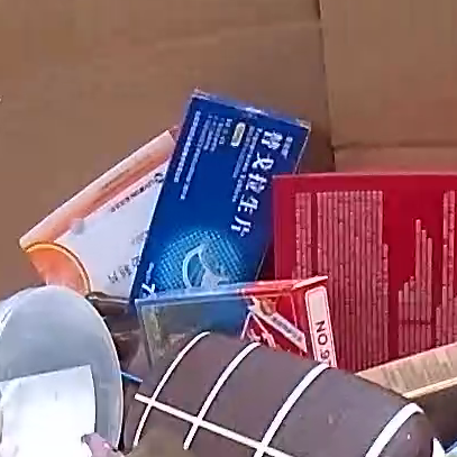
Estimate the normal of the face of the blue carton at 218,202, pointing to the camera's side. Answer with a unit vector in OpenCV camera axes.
x=-0.10, y=0.16, z=-0.98

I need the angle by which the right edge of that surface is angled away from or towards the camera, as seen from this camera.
Towards the camera by 7 degrees.

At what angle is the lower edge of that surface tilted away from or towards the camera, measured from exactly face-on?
Away from the camera by 8 degrees.

